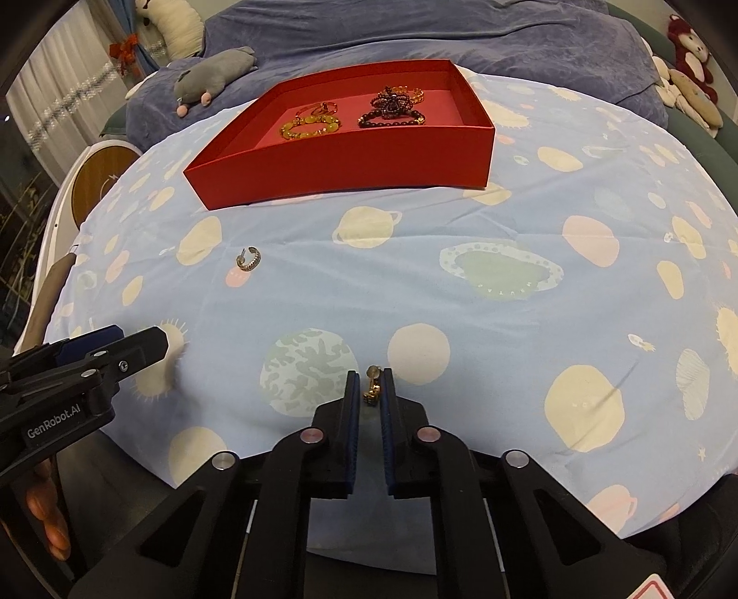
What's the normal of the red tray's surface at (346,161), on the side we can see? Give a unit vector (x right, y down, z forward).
(-0.11, 0.86, -0.50)
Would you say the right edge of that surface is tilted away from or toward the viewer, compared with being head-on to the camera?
toward
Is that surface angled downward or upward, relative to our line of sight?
down
